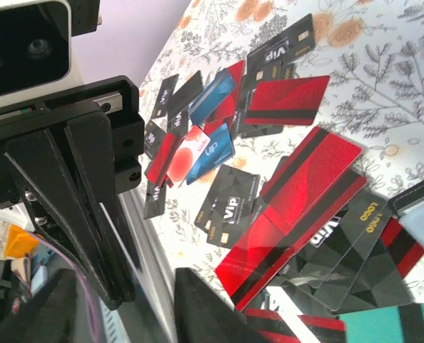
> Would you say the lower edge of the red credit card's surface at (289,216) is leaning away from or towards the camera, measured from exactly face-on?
Towards the camera.
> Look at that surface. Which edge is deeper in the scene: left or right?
The left edge.
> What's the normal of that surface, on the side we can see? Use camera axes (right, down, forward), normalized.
(-0.70, -0.33, -0.63)
